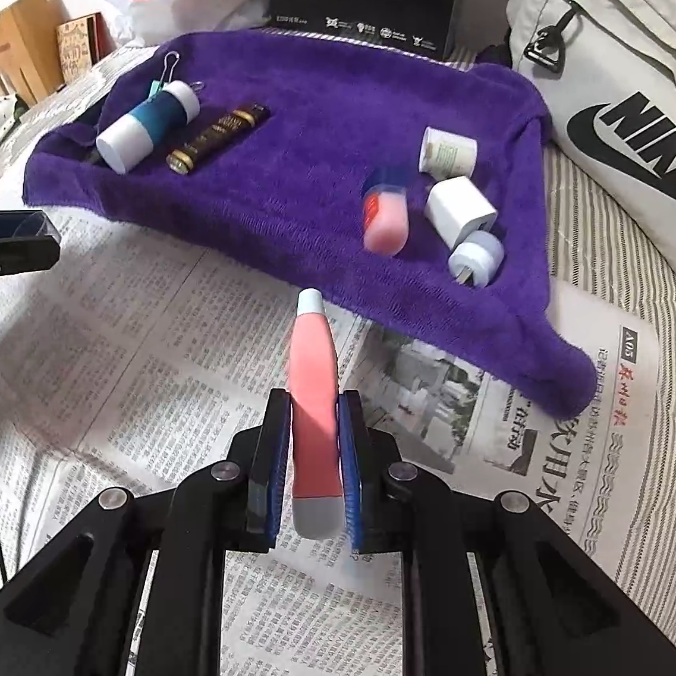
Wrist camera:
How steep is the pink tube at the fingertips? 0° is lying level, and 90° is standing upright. 4 deg
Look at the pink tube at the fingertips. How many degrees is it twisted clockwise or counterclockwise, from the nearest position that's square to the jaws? CCW by 3 deg
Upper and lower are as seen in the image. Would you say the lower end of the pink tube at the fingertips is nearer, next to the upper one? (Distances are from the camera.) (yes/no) yes
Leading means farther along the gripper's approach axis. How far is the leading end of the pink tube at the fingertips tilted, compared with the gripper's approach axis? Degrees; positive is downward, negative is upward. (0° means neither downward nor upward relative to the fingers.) -50
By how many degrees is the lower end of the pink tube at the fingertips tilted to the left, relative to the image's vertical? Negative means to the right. -2
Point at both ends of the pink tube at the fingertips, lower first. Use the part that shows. (320, 539) and (310, 289)
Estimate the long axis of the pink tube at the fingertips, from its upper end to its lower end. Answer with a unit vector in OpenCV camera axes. (0.06, 0.94, -0.35)
